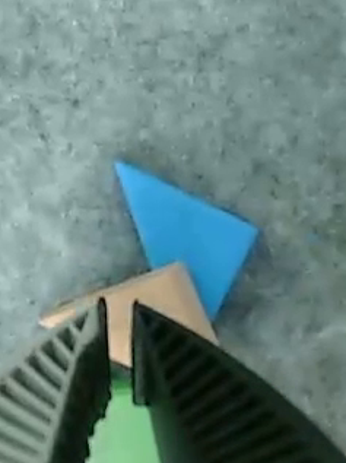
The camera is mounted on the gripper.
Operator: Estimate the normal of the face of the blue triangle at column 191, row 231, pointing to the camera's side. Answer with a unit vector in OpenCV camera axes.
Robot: x=0.03, y=0.09, z=-1.00
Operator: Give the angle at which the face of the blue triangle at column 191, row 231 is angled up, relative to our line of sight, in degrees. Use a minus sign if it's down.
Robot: -5
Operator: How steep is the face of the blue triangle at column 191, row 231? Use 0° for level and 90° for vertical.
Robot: 1°
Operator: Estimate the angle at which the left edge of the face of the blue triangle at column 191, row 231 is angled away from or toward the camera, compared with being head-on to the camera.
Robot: 4° toward the camera
